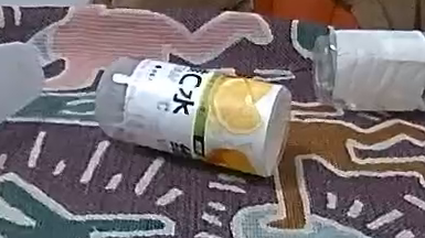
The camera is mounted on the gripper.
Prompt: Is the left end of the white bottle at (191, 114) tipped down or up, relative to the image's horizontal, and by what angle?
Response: up by 12 degrees

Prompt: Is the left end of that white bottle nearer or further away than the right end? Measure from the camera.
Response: further away

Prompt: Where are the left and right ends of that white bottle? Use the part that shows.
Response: (96, 94) and (286, 134)

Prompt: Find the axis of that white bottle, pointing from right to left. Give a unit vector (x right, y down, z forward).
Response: [-0.94, -0.19, 0.29]

